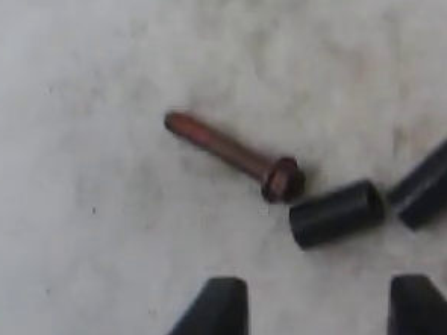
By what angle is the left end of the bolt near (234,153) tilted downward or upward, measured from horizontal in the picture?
29 degrees upward
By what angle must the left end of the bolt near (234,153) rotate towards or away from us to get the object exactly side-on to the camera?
turn it 36 degrees towards us
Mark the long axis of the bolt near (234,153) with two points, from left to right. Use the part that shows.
(166,115) and (302,191)
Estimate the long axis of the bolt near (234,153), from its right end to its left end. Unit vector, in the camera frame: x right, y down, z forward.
(-0.70, -0.41, 0.59)
